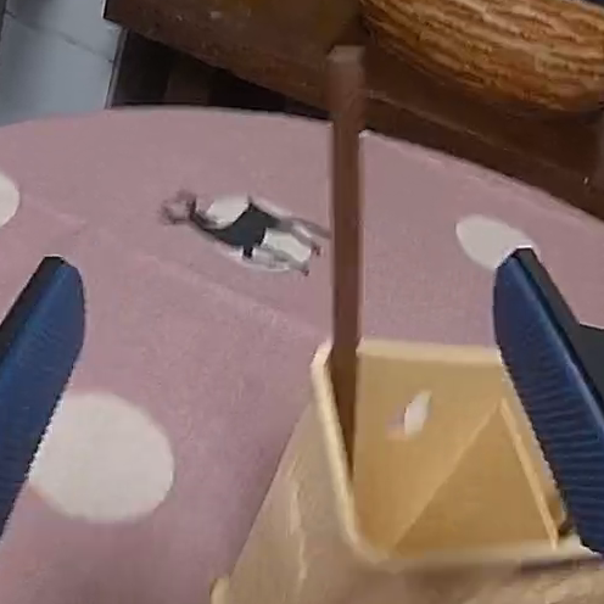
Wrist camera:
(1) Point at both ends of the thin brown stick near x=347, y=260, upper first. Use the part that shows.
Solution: x=347, y=44 and x=343, y=475
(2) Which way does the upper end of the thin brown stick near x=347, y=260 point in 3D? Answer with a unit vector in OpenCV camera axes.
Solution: x=-0.01, y=-0.88, z=-0.47
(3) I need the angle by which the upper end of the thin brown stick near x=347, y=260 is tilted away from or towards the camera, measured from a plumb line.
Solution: Away by 10 degrees
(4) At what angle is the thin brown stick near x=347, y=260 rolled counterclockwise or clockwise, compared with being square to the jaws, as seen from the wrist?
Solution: Counterclockwise by 2 degrees
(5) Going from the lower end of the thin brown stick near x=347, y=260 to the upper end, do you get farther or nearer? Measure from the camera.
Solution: Nearer
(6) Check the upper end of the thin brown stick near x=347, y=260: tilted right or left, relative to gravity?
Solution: Left
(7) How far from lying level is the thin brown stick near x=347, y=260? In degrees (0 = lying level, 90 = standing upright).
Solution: 67 degrees
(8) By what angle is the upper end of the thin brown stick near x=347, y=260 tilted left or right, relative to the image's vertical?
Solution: 0 degrees
